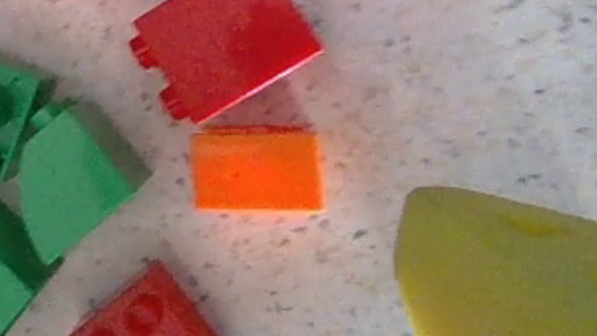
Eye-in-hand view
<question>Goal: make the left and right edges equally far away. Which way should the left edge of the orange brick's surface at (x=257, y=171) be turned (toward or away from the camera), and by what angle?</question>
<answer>turn it toward the camera by 3 deg</answer>
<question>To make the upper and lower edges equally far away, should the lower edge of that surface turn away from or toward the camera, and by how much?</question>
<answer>turn it toward the camera by 8 deg</answer>
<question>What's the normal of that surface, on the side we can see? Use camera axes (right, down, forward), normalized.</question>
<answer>x=-0.01, y=0.13, z=-0.99</answer>
